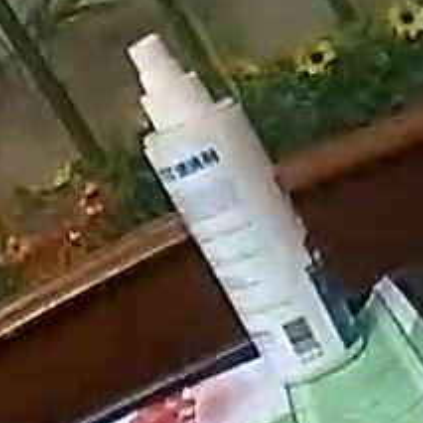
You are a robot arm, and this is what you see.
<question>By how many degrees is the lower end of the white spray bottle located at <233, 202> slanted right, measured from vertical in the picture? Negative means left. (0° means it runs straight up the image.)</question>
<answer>27</answer>
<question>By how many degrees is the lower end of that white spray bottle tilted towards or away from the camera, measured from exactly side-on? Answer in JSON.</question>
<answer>{"direction": "away", "degrees": 6}</answer>
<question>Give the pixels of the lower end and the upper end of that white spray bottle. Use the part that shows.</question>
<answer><317, 373> and <145, 35></answer>
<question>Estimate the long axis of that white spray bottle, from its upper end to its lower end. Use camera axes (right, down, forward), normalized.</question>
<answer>[0.43, 0.90, 0.10]</answer>
